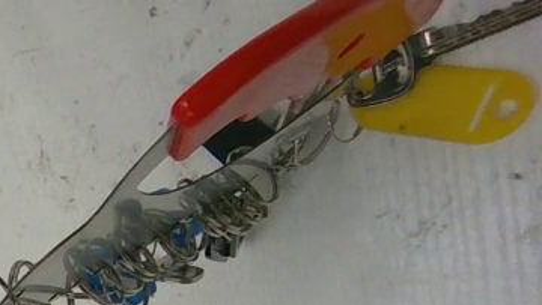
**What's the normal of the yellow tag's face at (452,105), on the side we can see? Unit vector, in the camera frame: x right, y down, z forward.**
x=-0.31, y=0.19, z=-0.93

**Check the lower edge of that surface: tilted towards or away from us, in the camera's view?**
away

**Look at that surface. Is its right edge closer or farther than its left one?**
closer

